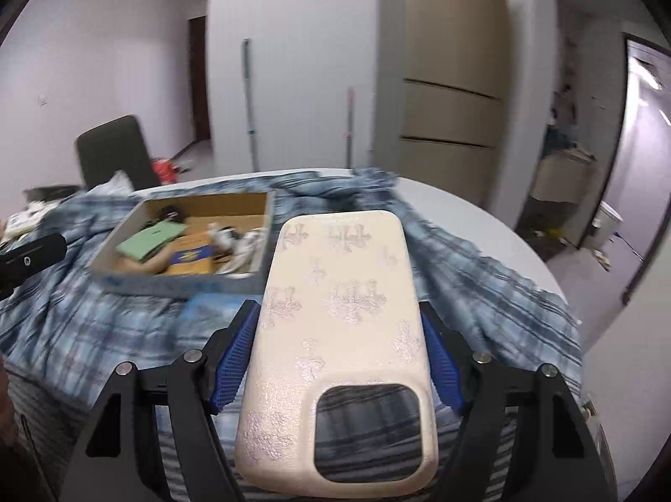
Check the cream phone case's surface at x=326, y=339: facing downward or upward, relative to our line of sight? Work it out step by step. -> Normal (right, down, forward): x=-0.06, y=-0.73, z=-0.68
Result: upward
